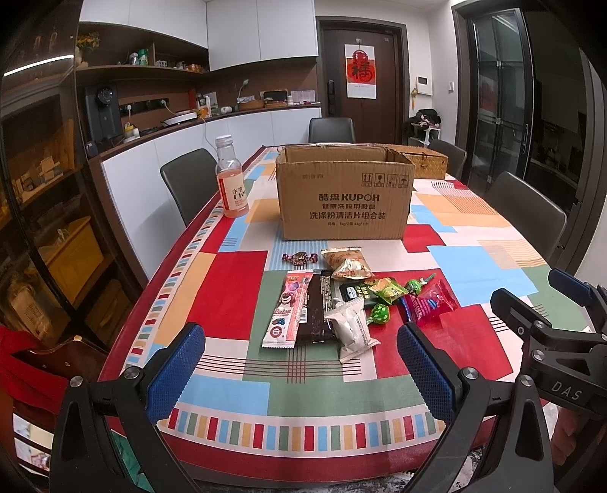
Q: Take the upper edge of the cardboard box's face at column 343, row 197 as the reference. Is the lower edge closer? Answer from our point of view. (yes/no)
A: no
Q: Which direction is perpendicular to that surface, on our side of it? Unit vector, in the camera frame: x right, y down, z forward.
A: [-0.04, 0.59, -0.81]
